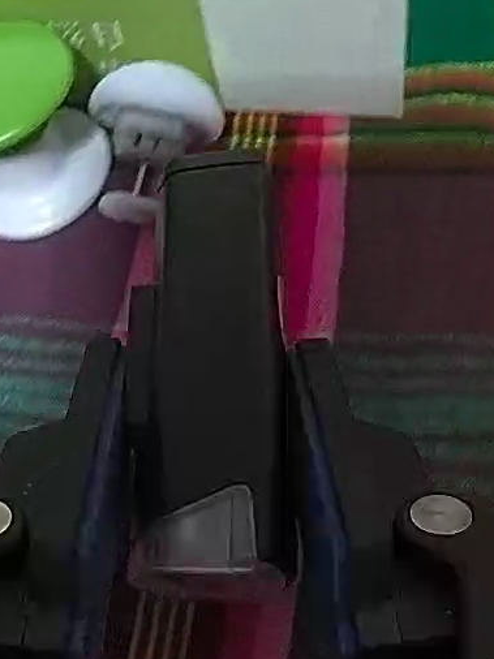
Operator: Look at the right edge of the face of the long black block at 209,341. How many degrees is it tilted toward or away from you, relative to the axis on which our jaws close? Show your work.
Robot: Normal (right, down, forward): [-0.08, -0.43, -0.90]
Line between the fingertips: [1.00, 0.00, 0.06]
Result: 8 deg toward me
